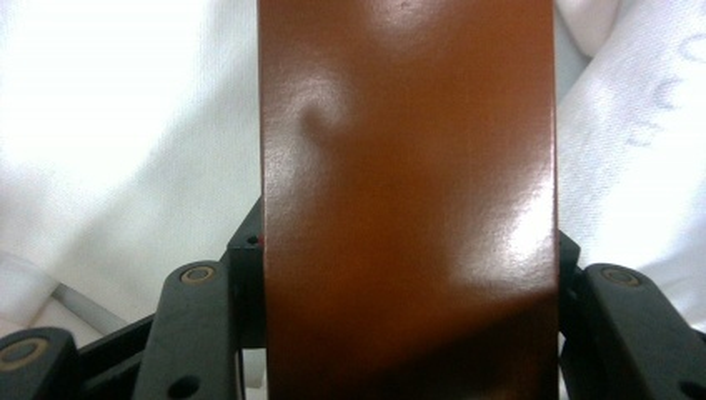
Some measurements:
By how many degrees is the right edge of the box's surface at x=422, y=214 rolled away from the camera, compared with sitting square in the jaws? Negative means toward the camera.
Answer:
-1
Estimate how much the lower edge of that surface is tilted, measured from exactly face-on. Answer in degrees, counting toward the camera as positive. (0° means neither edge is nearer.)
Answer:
-3
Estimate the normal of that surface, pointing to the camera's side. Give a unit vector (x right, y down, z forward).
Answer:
(-0.02, 0.01, -1.00)
